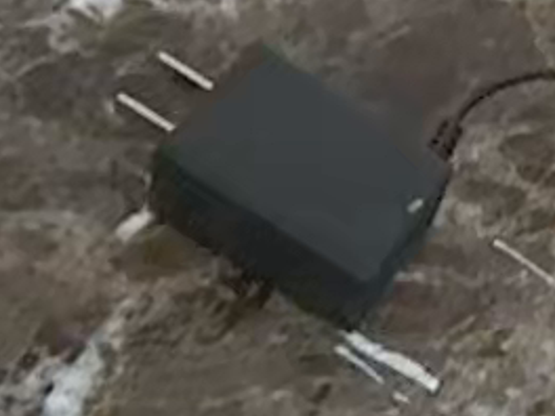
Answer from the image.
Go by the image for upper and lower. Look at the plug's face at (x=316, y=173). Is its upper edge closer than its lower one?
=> No
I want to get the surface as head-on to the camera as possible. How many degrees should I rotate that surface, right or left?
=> Turn it 7 deg left
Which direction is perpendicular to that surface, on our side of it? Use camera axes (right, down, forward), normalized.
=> (0.09, -0.45, -0.89)
